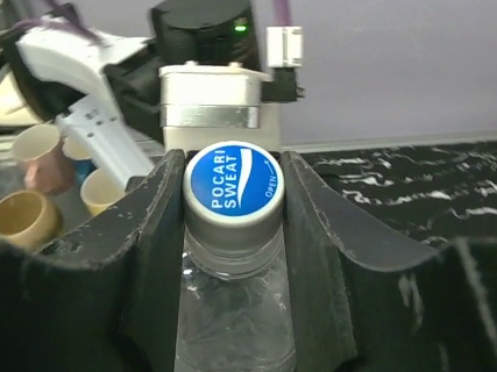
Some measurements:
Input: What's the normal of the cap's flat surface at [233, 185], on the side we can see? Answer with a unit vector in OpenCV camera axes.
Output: (-0.02, -0.55, -0.83)
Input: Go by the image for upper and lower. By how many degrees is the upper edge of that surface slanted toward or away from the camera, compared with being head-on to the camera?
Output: 34° away
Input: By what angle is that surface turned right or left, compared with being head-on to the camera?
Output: 3° left
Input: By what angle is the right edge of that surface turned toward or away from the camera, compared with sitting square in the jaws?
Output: 1° toward
